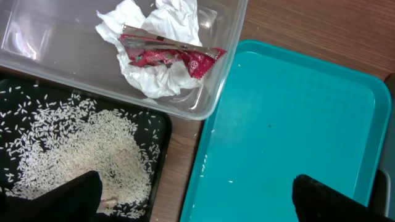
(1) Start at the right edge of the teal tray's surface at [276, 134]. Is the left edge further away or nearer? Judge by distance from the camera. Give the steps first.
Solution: Normal (right, down, forward): (0.10, 0.00, -1.00)
Result: Nearer
